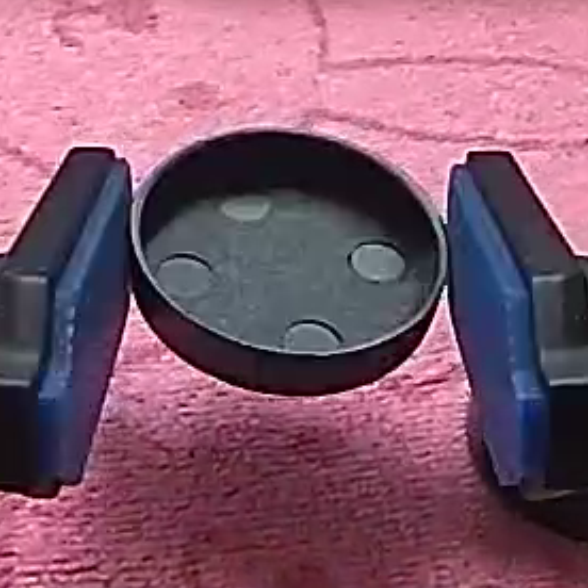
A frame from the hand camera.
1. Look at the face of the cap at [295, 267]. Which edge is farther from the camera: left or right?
right
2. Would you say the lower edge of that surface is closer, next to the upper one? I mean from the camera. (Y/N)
Y
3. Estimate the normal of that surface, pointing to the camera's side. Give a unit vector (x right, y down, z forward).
[0.13, -0.64, -0.75]
